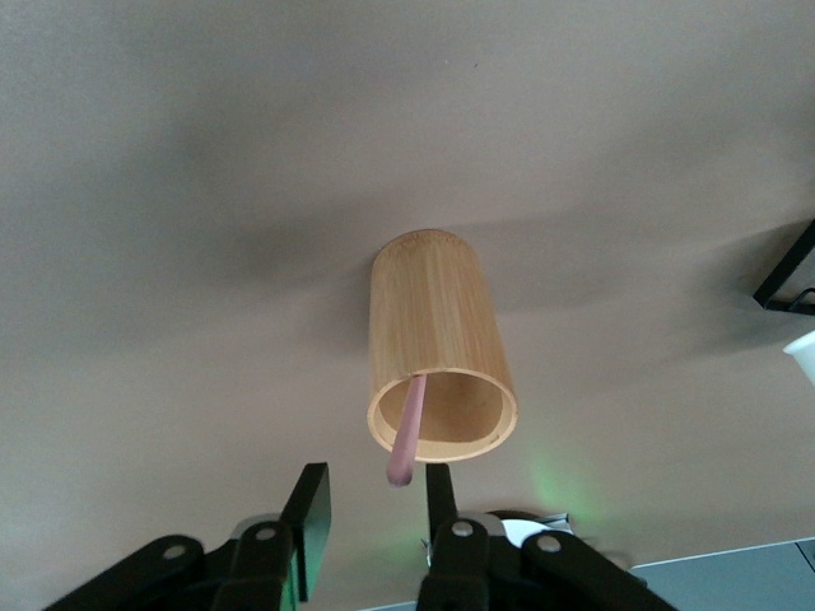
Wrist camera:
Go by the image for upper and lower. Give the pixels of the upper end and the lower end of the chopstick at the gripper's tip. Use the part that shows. [419, 373] and [397, 487]
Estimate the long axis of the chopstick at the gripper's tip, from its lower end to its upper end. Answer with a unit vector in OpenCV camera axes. (0.13, -0.39, 0.91)
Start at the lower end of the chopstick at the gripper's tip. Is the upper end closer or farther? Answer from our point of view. farther
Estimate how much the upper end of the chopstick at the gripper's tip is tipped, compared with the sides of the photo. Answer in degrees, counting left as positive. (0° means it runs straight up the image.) -11
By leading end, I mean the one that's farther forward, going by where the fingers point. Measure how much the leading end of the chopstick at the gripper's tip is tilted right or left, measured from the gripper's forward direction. right by 8 deg
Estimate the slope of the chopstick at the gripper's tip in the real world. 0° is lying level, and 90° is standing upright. 70 deg
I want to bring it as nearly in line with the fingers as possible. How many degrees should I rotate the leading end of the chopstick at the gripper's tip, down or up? turn it down by 17 deg
